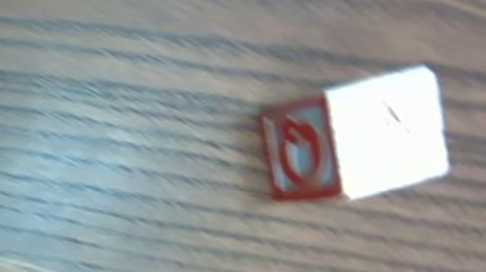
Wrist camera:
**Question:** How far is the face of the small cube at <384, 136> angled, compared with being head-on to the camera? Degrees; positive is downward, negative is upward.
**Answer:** -7

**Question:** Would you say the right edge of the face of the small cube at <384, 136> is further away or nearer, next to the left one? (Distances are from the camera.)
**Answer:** Further away

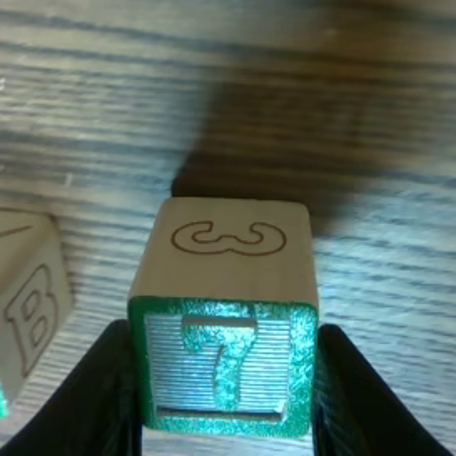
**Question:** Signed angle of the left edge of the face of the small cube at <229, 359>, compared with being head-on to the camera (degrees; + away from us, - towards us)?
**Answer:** 5

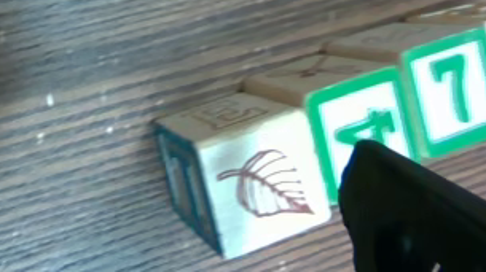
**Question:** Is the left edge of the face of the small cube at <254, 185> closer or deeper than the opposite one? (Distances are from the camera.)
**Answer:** Closer

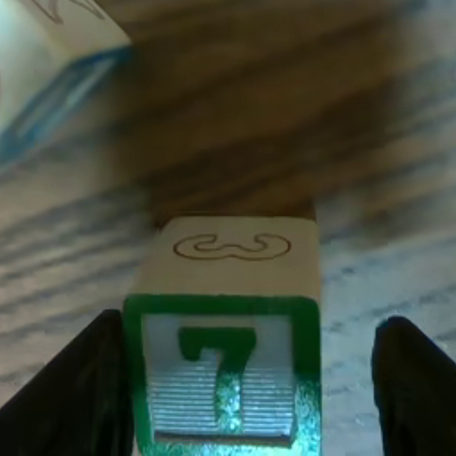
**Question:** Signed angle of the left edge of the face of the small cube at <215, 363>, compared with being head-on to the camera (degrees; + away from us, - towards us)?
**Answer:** 8

